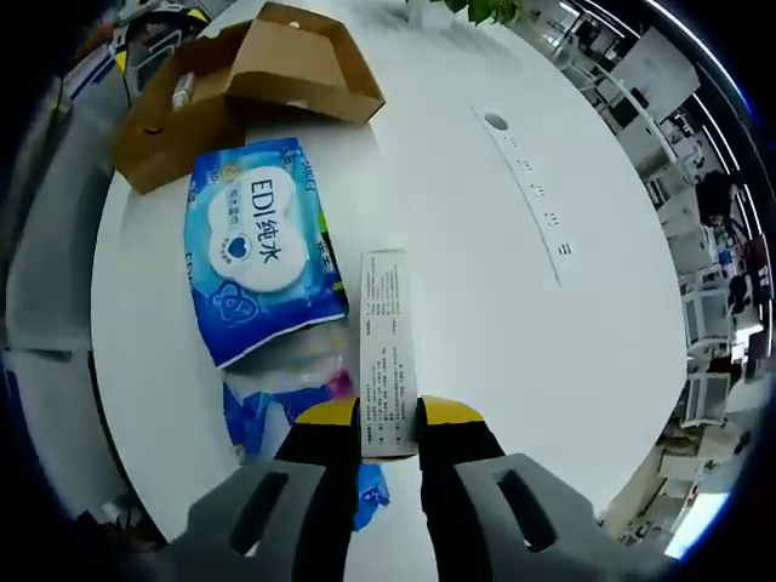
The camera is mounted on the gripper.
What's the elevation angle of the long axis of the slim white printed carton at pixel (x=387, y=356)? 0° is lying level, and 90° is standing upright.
23 deg
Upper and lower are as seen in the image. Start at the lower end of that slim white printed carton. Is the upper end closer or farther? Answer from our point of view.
farther
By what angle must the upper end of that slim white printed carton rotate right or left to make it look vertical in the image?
0 deg
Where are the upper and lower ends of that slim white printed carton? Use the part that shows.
(x=387, y=250) and (x=388, y=461)
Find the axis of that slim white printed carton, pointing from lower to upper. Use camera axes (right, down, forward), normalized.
x=0.00, y=-0.81, z=0.58
